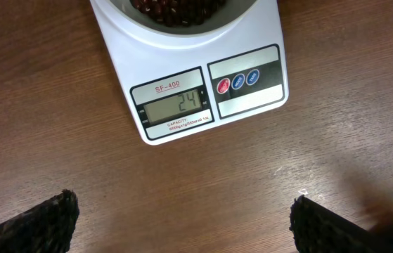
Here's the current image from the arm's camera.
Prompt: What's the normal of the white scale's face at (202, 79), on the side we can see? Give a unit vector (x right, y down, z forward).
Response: (0.15, 0.33, -0.93)

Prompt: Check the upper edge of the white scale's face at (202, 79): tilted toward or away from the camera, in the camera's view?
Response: Toward.

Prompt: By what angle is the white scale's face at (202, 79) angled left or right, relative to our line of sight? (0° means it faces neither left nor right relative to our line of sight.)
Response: Right by 10 degrees.

